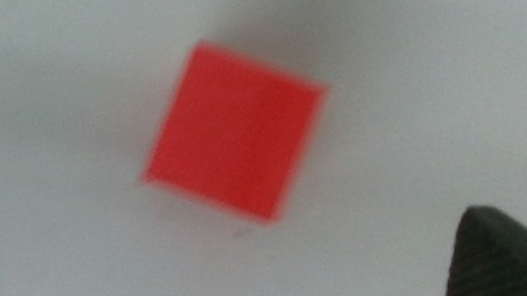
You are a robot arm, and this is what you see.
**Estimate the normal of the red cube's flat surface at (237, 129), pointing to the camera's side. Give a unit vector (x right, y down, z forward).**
x=0.16, y=0.16, z=-0.97

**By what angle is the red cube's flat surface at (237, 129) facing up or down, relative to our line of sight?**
down by 8°

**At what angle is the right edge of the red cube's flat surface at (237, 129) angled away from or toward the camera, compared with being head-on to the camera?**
away from the camera by 8°

